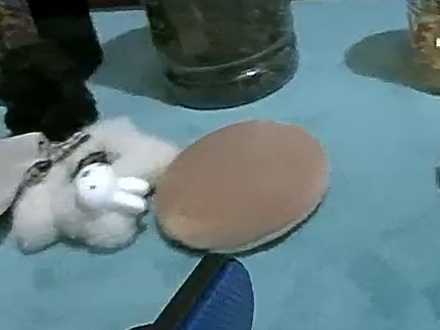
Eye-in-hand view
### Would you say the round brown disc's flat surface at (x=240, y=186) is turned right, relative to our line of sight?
no

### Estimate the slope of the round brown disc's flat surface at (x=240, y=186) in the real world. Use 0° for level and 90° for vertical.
5 deg

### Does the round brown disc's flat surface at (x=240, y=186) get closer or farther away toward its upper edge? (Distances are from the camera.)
farther away

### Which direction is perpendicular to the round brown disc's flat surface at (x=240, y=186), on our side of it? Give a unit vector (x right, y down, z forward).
(-0.29, -0.73, -0.62)

